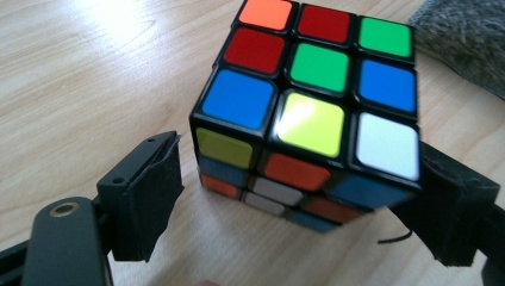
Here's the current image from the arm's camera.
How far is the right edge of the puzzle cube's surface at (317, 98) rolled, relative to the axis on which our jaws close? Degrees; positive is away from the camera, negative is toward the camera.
4

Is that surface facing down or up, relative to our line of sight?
up

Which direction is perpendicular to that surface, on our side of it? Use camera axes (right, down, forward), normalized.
(0.06, -0.44, -0.89)

